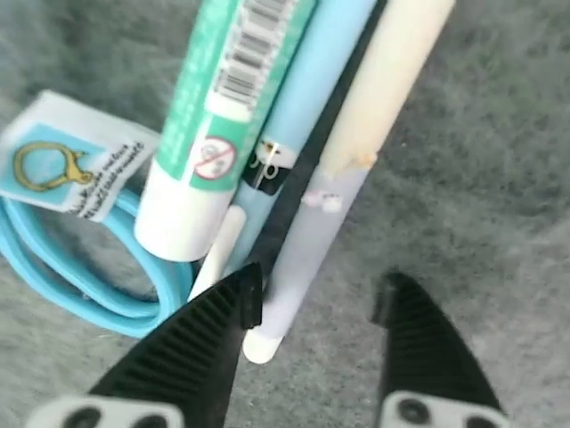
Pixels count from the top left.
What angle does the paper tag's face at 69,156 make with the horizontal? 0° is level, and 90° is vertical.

25°

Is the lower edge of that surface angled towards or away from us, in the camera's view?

away from us

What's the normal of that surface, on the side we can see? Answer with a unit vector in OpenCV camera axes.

x=0.37, y=0.58, z=-0.73

